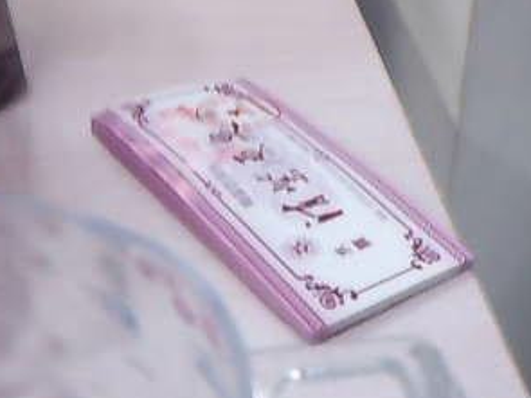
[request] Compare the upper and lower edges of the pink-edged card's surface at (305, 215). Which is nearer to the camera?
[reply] Lower.
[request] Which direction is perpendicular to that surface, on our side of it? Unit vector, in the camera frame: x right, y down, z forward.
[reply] [-0.01, -0.79, -0.61]
